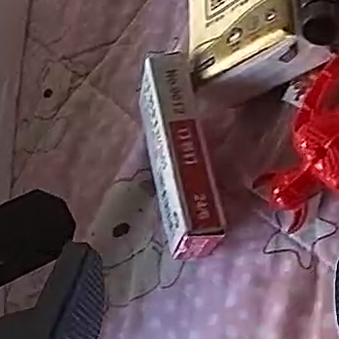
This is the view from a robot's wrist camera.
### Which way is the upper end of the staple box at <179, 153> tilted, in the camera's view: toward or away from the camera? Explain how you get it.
Ends: upper <155, 51>; lower <205, 254>
Axis, lower to upper (right, down, forward): x=-0.22, y=-0.92, z=0.33
Result: Away

